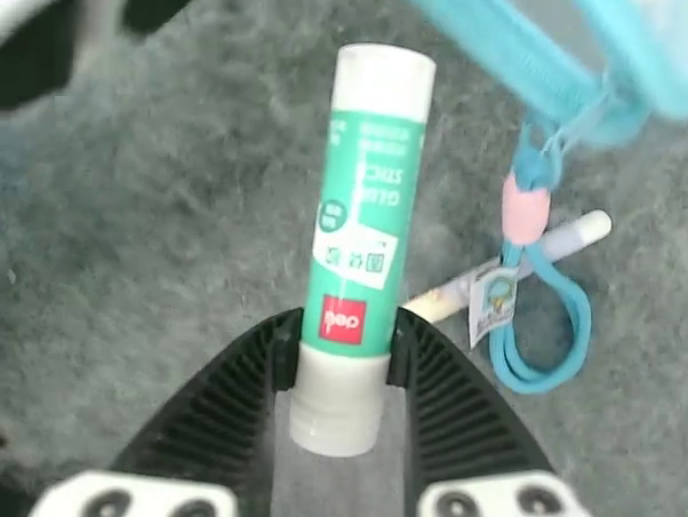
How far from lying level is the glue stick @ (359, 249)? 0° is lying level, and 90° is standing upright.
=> 4 deg
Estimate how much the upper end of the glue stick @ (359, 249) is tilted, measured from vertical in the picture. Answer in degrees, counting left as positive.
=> -9
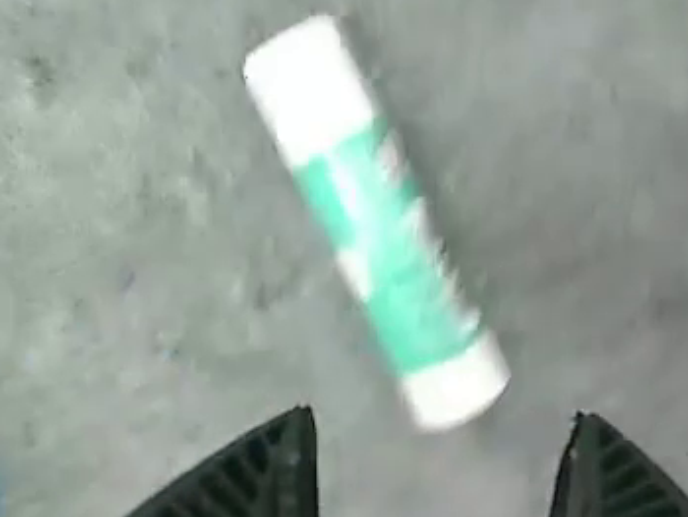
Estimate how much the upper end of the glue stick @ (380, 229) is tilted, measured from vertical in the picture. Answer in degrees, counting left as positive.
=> 25
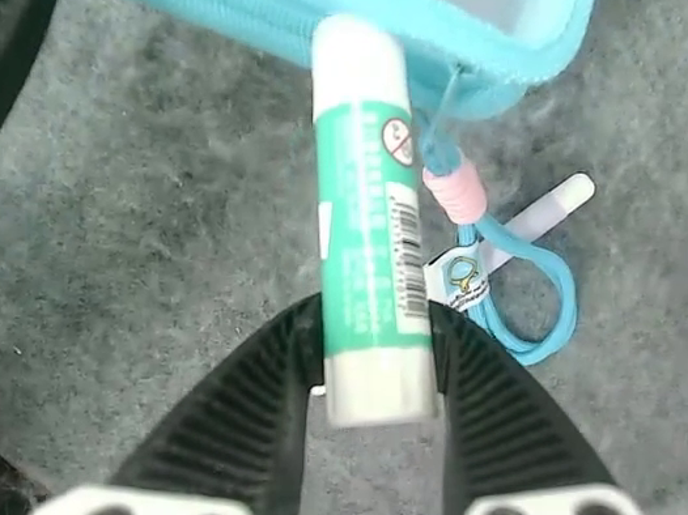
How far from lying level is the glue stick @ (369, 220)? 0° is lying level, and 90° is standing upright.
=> 33 deg
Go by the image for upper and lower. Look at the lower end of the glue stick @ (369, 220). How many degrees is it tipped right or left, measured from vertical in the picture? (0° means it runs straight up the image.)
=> 5 deg right
